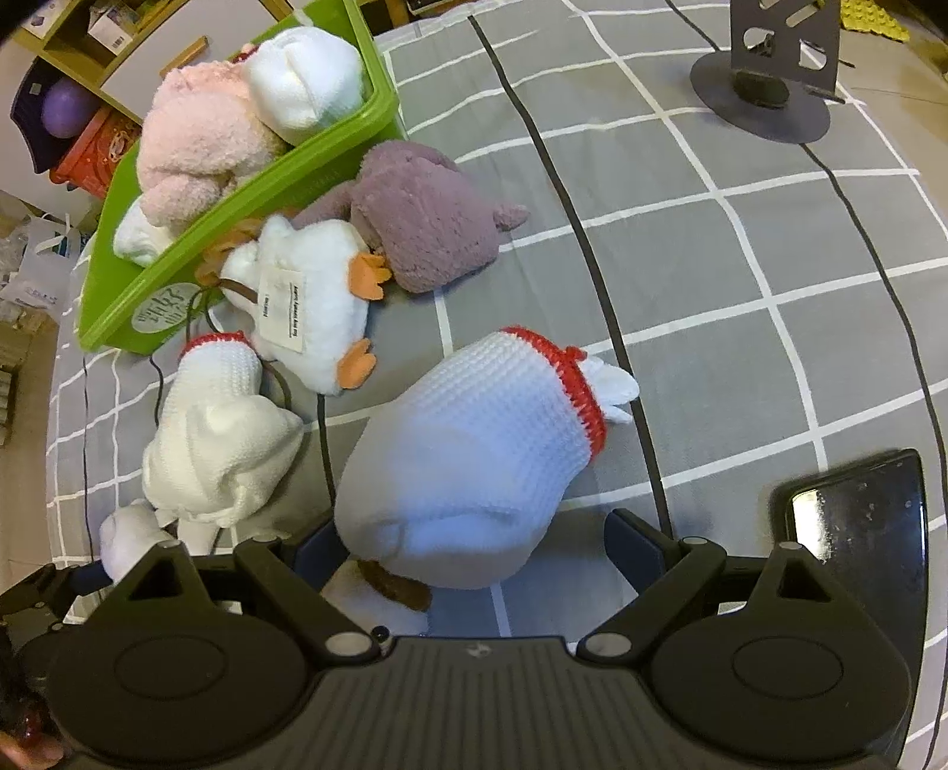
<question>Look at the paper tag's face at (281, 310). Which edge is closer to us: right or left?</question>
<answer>The right edge.</answer>
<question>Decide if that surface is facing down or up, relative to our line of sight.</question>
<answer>Down.</answer>
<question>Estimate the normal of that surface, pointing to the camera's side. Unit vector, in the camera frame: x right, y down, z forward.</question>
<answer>x=-0.41, y=0.26, z=-0.87</answer>
